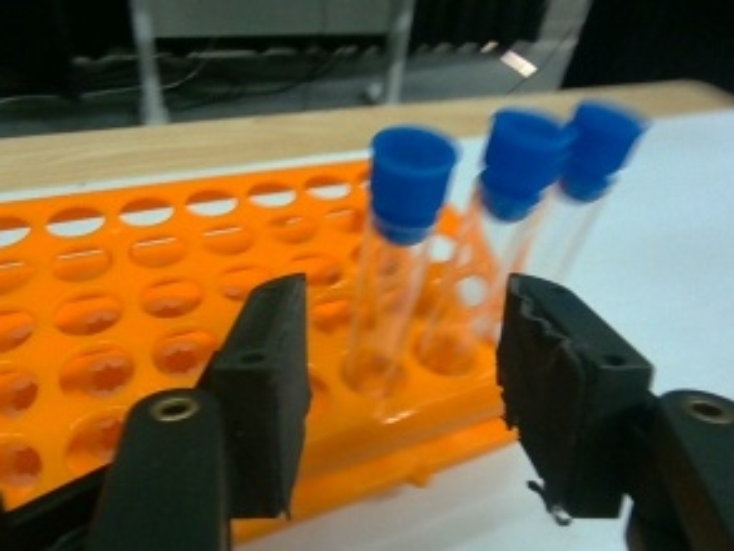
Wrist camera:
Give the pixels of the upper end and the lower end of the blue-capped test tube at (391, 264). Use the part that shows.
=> (420, 127) and (363, 396)
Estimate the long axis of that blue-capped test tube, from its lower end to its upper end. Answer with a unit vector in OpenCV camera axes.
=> [0.11, -0.66, -0.74]
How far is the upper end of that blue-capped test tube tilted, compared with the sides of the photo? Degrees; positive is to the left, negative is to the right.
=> -12
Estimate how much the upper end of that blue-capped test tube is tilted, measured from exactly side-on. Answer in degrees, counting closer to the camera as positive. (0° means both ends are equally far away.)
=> 50
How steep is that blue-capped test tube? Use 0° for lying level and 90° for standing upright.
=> 82°
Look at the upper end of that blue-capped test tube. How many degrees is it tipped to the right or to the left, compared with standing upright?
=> 0°
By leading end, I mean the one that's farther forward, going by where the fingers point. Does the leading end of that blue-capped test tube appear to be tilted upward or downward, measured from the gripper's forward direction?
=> down
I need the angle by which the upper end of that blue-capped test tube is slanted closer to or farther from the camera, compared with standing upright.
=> closer by 8°
